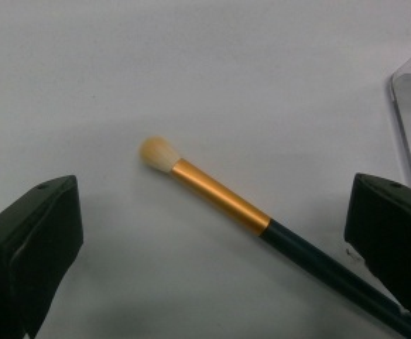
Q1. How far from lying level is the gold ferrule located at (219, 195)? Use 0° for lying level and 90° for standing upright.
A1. 1°

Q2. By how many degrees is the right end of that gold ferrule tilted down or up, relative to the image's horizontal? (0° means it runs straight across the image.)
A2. 35° down

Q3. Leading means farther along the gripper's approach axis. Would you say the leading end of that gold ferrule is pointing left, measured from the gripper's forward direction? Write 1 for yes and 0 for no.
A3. 1

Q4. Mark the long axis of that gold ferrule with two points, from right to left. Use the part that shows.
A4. (266, 227) and (175, 164)

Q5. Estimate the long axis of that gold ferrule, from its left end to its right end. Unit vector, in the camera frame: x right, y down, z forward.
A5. [0.82, 0.56, -0.12]

